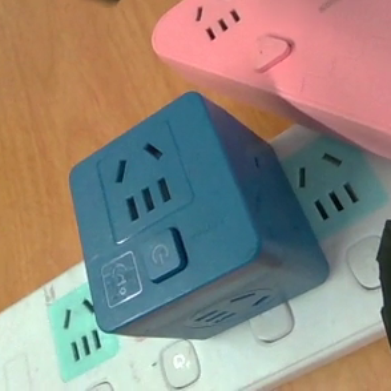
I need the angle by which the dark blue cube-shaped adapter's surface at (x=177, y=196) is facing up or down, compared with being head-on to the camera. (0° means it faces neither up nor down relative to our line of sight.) 14° up
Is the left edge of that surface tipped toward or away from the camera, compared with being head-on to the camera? away
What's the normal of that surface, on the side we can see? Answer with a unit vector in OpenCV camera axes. (-0.49, -0.21, -0.85)
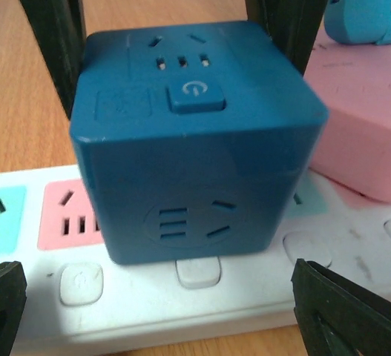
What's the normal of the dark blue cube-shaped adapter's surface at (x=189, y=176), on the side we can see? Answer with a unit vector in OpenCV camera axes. (0.16, 0.76, -0.63)
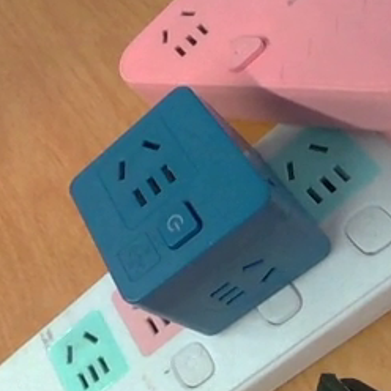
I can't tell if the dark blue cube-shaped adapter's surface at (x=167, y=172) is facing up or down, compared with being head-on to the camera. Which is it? up
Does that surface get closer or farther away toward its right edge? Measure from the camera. closer
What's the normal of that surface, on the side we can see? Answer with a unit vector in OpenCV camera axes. (-0.44, -0.33, -0.83)
